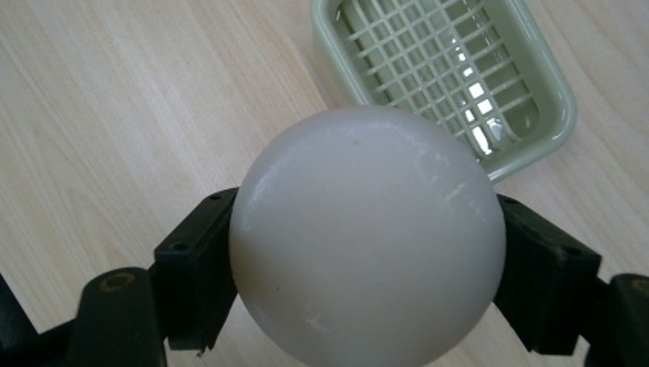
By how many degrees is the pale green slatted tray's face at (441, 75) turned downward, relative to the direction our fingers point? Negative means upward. -10
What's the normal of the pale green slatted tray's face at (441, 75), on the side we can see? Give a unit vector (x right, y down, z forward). (-0.11, 0.14, -0.99)
